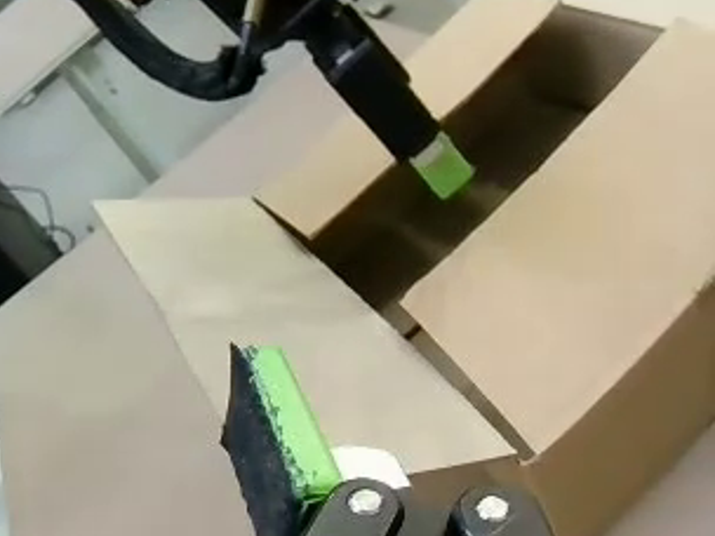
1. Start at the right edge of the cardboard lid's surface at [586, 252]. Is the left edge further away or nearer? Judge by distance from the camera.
Further away.
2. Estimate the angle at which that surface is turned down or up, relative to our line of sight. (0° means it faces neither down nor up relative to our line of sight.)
39 degrees up.
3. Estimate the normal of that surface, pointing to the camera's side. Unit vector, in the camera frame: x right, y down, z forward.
(-0.42, -0.61, -0.67)
